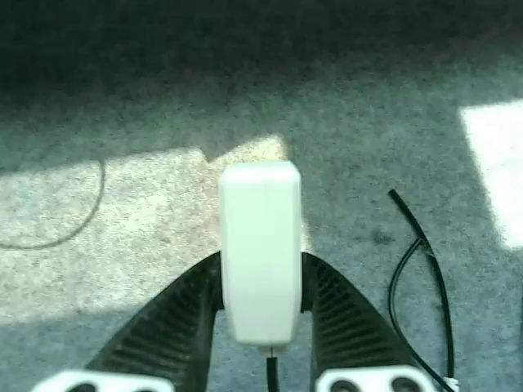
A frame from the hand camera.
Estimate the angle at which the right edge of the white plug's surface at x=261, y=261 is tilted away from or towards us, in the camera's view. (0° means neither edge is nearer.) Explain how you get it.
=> Normal (right, down, forward): (-0.06, 0.09, -0.99)
Result: 3 degrees towards us
